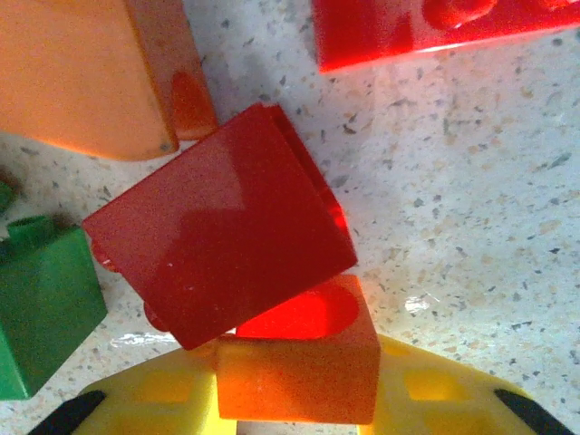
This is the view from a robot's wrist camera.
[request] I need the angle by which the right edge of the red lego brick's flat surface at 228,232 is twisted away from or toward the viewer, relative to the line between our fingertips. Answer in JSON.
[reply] {"direction": "toward", "degrees": 3}
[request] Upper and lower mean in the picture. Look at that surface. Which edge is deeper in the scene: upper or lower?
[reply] the lower edge
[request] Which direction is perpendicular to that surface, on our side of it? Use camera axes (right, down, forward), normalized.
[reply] x=-0.06, y=0.28, z=-0.96
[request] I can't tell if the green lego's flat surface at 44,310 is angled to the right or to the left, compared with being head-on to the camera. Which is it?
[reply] right
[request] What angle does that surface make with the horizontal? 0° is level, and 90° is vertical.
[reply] 90 deg
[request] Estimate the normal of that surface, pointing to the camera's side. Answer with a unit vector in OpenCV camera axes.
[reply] x=0.99, y=-0.09, z=-0.08
